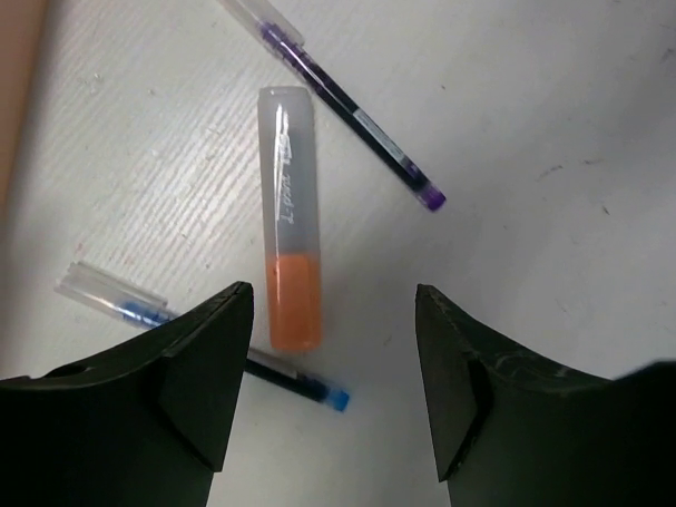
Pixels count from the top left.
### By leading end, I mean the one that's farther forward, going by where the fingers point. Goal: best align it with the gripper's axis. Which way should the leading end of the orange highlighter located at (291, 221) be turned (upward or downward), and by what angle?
turn it down by 41°

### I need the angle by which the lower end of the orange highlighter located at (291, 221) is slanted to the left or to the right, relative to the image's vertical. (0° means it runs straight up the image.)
right by 2°

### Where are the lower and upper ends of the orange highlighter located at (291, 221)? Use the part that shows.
(295, 351) and (287, 87)

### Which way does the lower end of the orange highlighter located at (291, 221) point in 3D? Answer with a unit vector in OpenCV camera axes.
x=0.03, y=1.00, z=0.05

